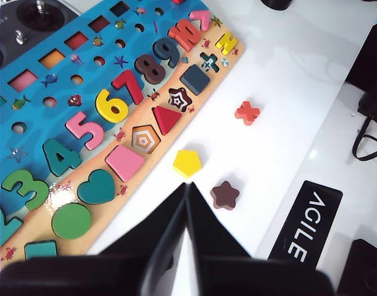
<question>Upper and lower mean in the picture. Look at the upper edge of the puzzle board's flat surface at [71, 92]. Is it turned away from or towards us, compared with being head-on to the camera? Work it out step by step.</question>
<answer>Normal (right, down, forward): x=0.40, y=-0.28, z=-0.87
Result: away</answer>
